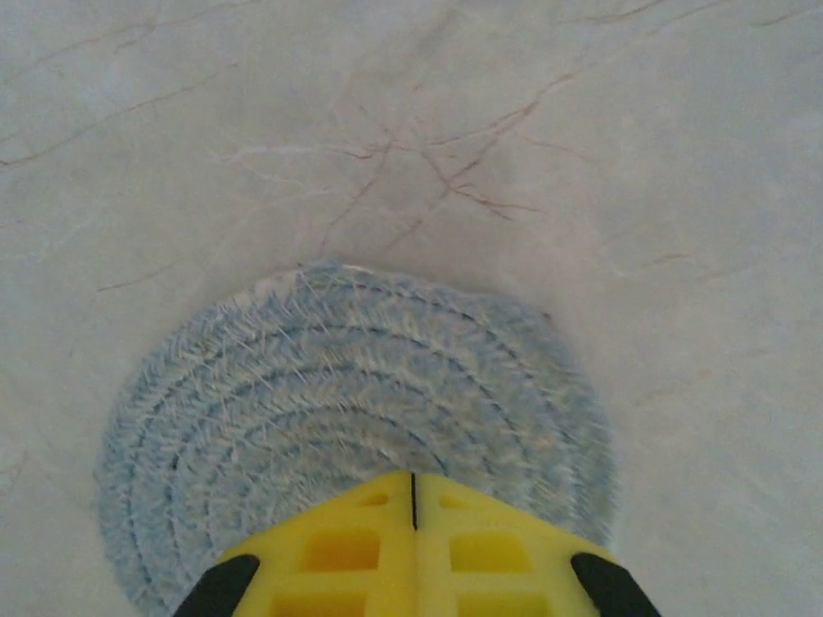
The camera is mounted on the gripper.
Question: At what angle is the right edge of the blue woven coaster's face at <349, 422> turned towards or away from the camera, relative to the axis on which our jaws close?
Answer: 2° towards

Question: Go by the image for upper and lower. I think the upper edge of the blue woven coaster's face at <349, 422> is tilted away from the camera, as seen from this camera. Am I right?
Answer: no

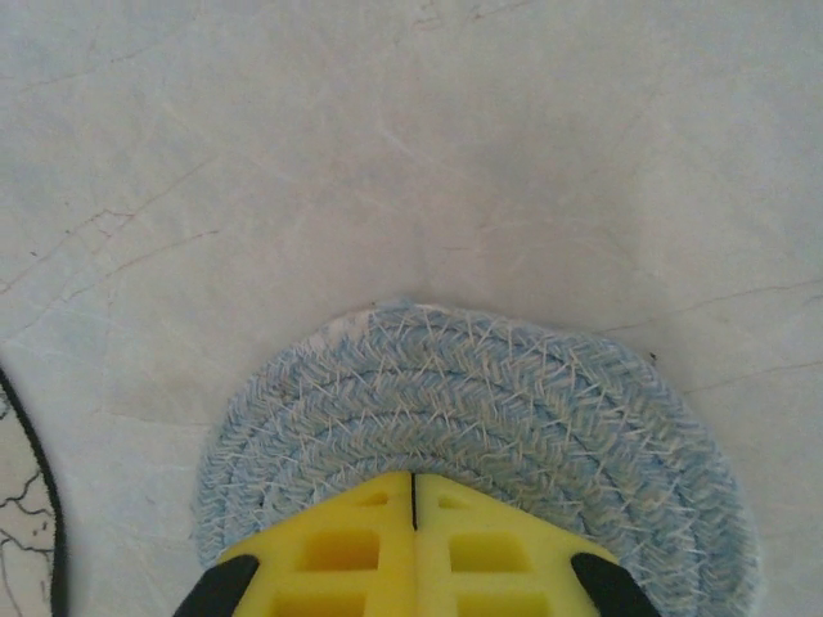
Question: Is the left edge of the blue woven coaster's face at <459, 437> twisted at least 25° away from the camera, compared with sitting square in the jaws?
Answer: no

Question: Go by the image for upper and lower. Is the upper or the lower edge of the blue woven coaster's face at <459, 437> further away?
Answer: lower

